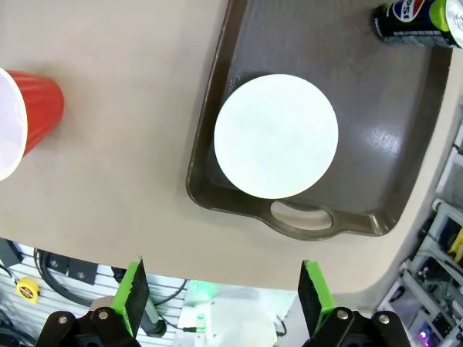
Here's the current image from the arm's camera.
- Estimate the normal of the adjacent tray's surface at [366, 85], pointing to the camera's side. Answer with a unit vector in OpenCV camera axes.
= (0.12, 0.35, -0.93)
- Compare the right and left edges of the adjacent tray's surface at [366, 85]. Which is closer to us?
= The left edge.
